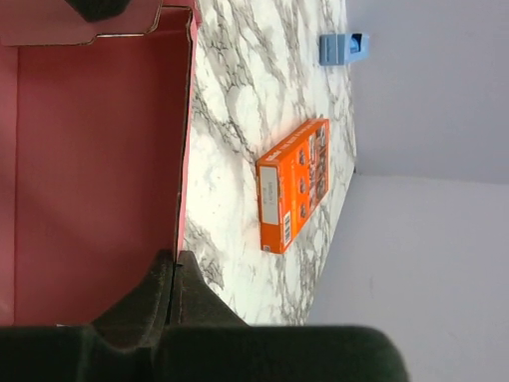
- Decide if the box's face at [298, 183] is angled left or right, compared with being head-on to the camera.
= Right.
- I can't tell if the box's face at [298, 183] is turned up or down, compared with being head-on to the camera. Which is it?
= Down.
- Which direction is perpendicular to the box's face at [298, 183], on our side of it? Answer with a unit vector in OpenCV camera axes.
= (0.91, 0.09, -0.41)
